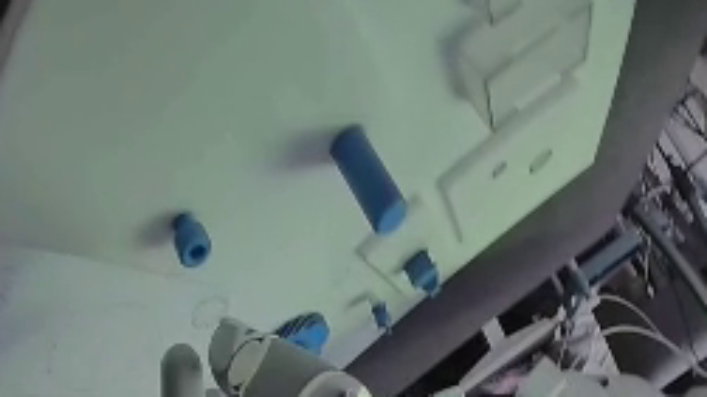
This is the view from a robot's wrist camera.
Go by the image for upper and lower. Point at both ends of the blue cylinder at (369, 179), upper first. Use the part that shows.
(339, 133) and (396, 226)
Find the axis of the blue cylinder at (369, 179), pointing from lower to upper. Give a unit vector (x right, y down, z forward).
(-0.49, -0.70, 0.51)
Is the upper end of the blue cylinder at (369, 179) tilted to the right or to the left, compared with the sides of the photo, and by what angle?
to the left by 31°
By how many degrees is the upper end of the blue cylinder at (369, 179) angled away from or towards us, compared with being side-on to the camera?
away from us by 32°
